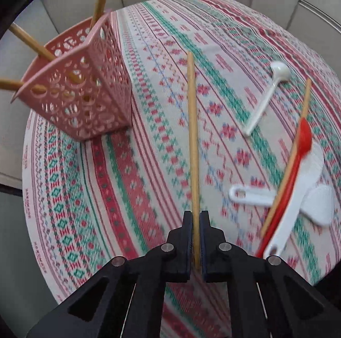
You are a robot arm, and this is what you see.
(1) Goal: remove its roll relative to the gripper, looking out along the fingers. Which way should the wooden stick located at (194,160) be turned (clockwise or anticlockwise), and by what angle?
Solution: turn it 3 degrees clockwise
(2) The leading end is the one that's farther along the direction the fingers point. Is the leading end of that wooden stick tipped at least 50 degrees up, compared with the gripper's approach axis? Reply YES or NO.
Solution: YES
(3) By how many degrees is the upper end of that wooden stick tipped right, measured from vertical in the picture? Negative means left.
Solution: -2
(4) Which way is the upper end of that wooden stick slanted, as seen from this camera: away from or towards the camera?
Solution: away from the camera
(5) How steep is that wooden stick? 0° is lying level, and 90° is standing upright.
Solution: 1 degree
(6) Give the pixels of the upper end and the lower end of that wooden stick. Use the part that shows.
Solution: (190,52) and (197,268)
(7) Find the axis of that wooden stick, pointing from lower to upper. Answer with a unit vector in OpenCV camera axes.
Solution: (0.00, -0.96, 0.27)
